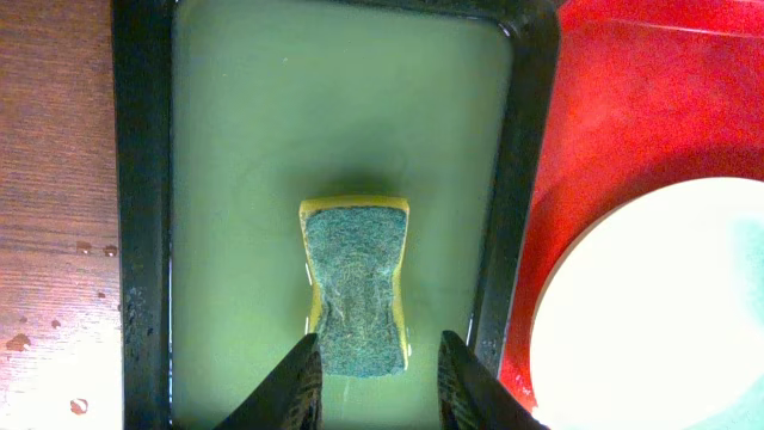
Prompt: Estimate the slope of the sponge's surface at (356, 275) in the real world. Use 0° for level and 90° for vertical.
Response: 2°.

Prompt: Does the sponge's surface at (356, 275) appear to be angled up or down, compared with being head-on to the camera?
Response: Down.

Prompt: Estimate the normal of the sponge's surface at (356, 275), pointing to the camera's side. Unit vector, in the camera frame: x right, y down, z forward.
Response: (0.05, 0.17, -0.98)

